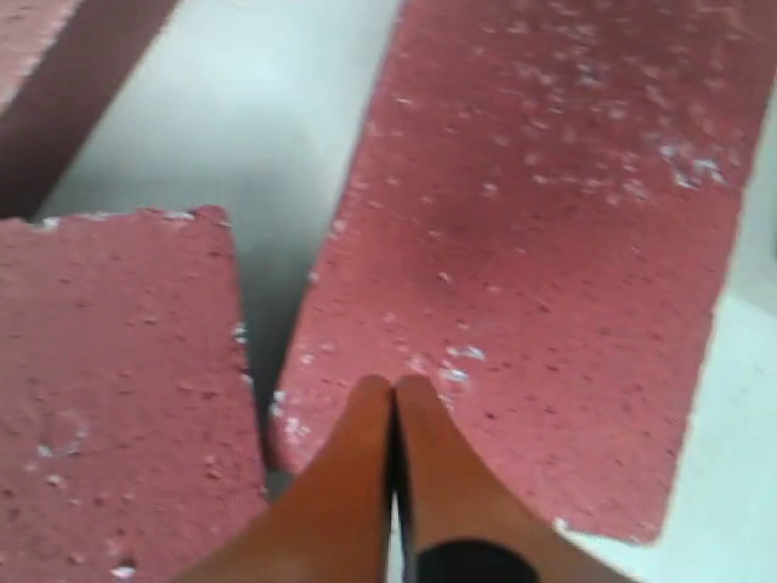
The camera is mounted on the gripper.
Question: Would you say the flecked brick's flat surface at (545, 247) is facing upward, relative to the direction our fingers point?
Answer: Yes.

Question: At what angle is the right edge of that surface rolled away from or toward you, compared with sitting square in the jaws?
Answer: 2 degrees away.

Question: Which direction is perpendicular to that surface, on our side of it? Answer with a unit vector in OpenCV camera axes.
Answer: (0.04, -0.05, -1.00)

